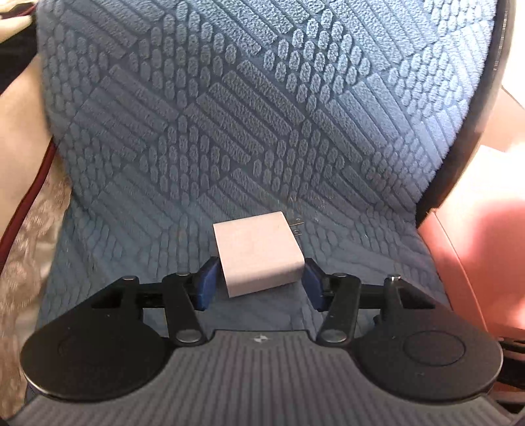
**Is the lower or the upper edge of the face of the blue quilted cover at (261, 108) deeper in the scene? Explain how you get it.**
Normal (right, down, forward): [0.07, 0.68, -0.73]
Result: lower

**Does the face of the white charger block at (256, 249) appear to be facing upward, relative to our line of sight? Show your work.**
Normal (right, down, forward): [0.03, -0.70, -0.71]
Result: yes

